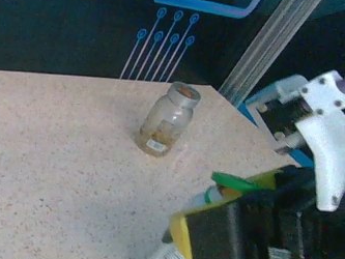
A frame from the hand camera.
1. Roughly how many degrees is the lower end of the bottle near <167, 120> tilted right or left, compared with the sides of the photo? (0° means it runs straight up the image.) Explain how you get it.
Ends: lower <144, 152>; upper <191, 86>
Result: Left by 35°.
